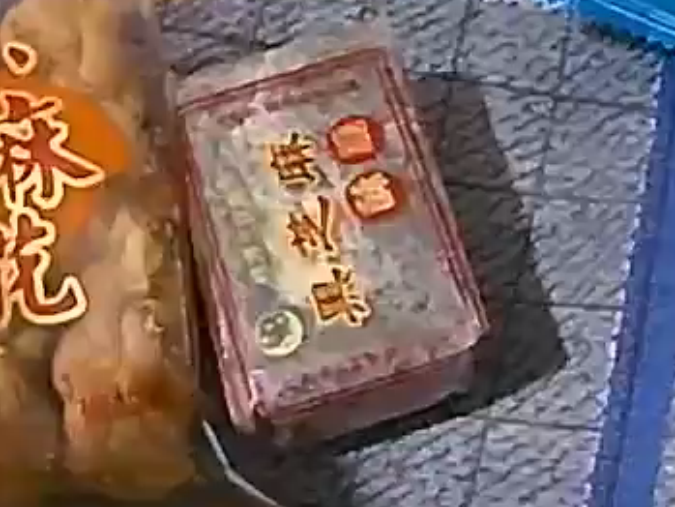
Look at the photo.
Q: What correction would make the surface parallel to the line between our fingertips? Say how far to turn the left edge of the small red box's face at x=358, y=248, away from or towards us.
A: Turn it towards us by 6 deg
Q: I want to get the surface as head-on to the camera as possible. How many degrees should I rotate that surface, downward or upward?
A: Turn it down by 20 deg
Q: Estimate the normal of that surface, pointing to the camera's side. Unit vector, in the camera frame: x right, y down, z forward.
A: x=-0.11, y=-0.34, z=-0.93
